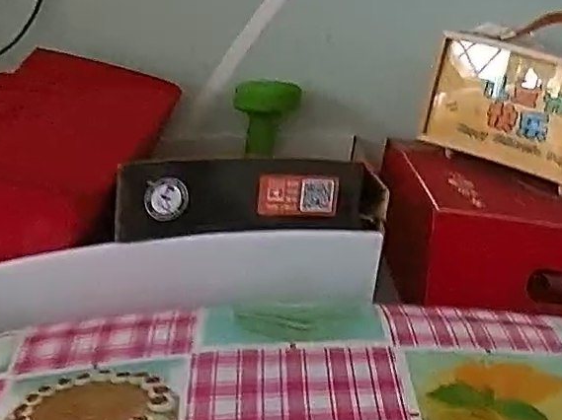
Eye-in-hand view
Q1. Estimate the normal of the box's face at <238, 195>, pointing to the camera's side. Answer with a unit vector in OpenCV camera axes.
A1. x=0.14, y=0.02, z=-0.99

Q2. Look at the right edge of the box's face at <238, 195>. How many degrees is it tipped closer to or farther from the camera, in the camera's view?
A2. 4° farther.

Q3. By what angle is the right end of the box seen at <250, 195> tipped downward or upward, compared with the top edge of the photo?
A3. 1° up.

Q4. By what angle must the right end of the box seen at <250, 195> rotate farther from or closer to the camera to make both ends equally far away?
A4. Turn it 5° closer to the camera.

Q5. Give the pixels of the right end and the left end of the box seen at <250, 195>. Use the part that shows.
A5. <386, 199> and <115, 204>

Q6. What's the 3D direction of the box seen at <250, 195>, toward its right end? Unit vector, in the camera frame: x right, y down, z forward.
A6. x=0.99, y=0.04, z=0.14

